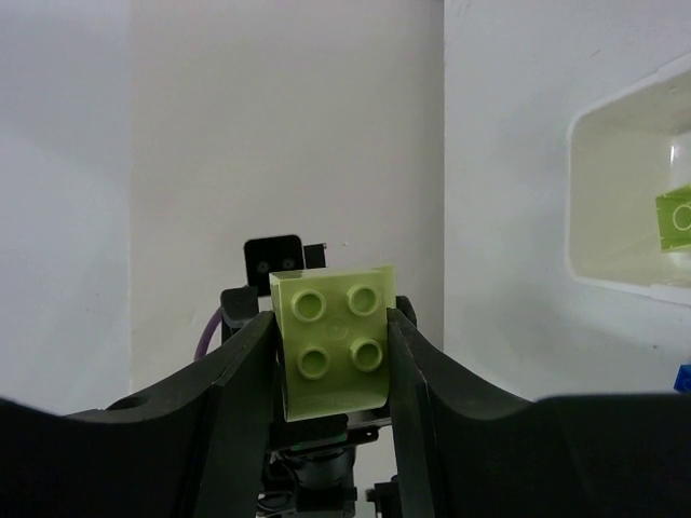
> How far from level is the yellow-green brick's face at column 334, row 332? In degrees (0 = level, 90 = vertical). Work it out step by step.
Normal (right, down, forward): (0.09, 0.00, -1.00)
Up: (-1.00, 0.01, -0.05)
Result: 88°.
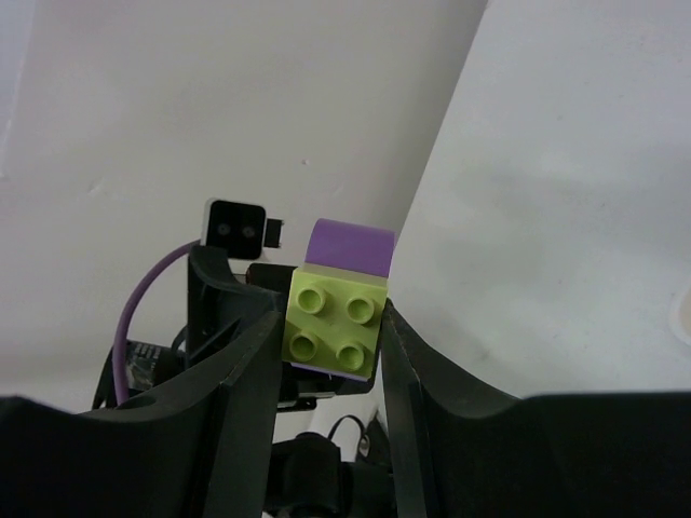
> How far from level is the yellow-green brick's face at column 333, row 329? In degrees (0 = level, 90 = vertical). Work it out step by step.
Normal (right, down, forward): (-0.06, 0.05, -1.00)
Up: (-0.91, -0.26, -0.32)
Result: 69°.
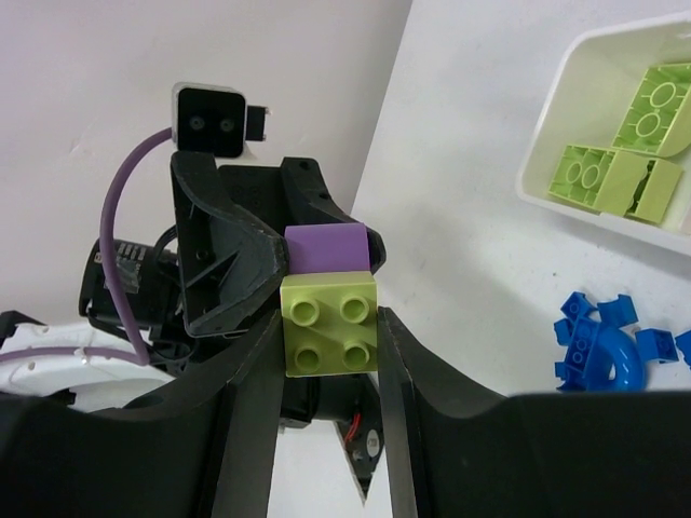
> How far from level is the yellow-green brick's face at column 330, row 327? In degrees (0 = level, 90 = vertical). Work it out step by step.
Normal (right, down, forward): (0.08, 0.16, -0.98)
Up: (-0.92, -0.18, -0.34)
Result: 77°.
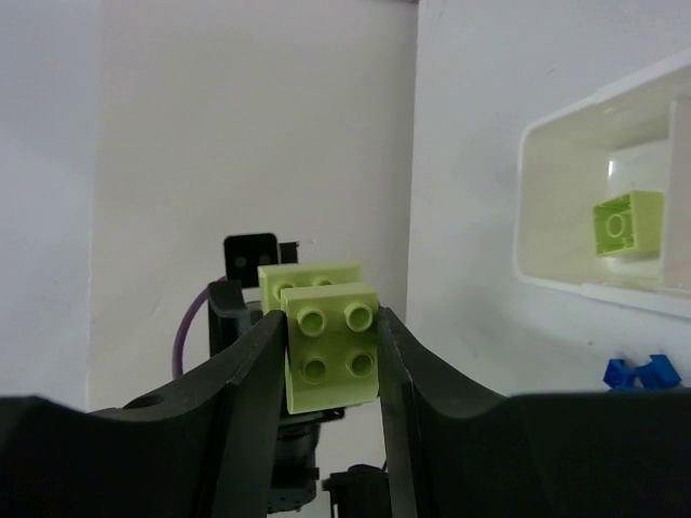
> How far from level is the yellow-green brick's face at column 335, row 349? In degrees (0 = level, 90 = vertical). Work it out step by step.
Normal (right, down, forward): (0.16, 0.09, -0.98)
Up: (-0.99, -0.03, -0.13)
Result: 88°.
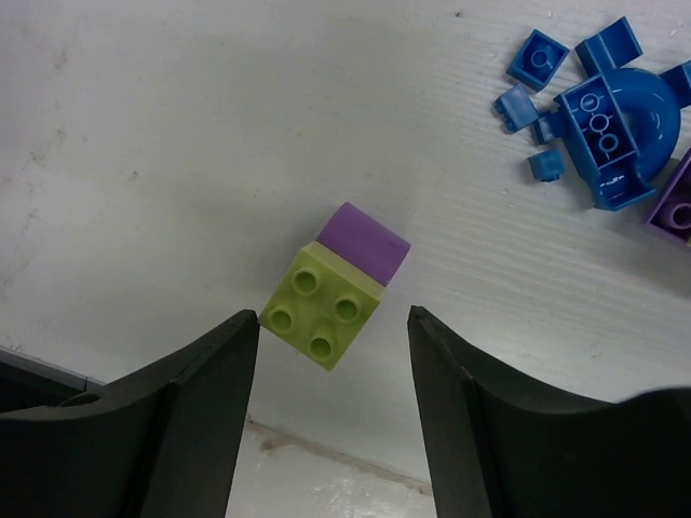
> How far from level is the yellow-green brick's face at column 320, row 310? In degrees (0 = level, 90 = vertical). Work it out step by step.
Normal (right, down, forward): (-0.17, 0.18, -0.97)
Up: (-0.17, 0.18, -0.97)
Result: 0°.
